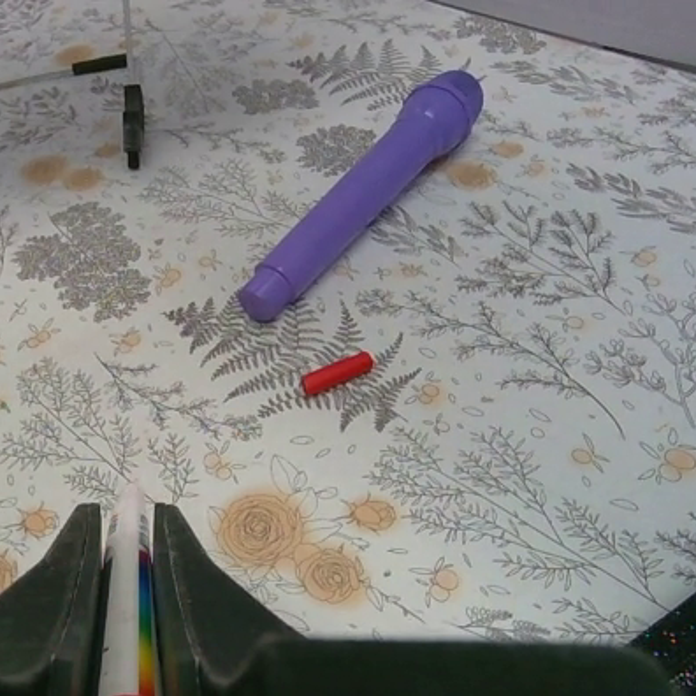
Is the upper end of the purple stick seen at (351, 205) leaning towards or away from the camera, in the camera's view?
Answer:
Away.
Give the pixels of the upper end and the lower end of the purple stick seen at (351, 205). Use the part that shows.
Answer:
(472, 77) and (249, 314)
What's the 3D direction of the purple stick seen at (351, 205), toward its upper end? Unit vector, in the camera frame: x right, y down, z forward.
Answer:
x=0.54, y=-0.66, z=0.52
